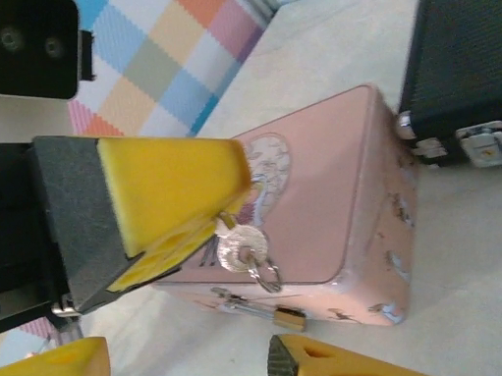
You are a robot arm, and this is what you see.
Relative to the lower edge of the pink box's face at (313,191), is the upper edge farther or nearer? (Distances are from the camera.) farther
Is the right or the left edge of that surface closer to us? right
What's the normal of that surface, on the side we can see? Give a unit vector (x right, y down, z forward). x=-0.65, y=-0.50, z=-0.57
